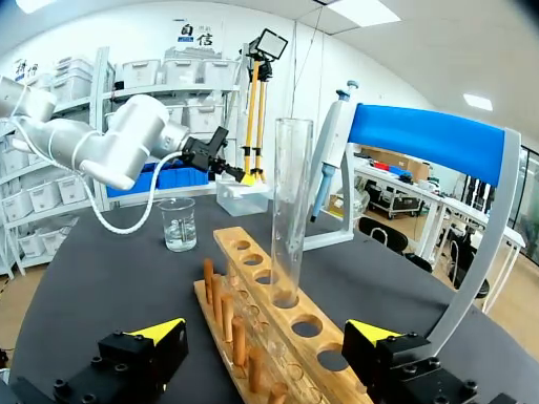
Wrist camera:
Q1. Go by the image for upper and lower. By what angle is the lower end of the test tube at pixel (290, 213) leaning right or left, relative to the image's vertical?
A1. Left by 4 deg

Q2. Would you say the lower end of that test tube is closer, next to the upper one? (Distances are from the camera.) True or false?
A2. False

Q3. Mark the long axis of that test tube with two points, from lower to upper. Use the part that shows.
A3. (281, 307) and (295, 119)

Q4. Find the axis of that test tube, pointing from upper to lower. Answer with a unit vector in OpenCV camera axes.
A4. [-0.03, 0.96, 0.29]

